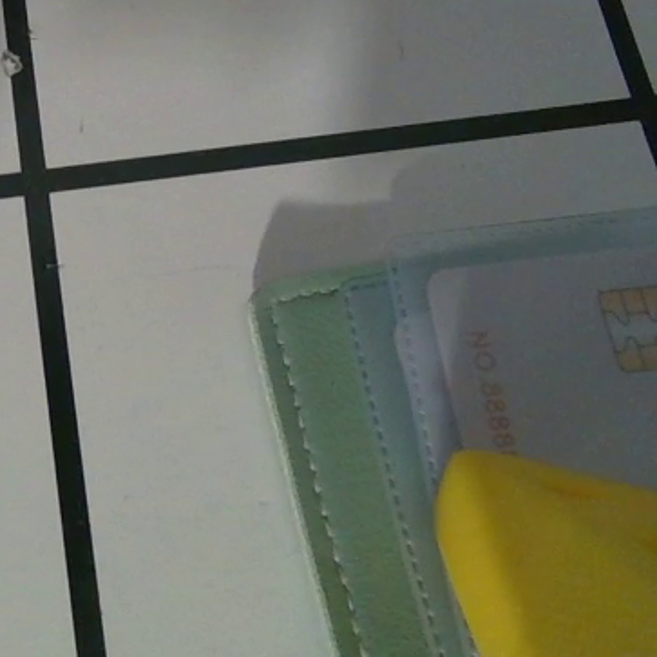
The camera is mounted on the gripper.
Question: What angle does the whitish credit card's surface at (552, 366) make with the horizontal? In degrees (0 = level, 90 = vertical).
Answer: 3 degrees

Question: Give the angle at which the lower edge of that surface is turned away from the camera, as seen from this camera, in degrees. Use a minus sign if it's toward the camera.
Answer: -7

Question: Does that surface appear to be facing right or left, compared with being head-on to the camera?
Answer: right

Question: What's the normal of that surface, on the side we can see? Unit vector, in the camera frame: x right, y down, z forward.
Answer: (0.27, -0.14, -0.95)

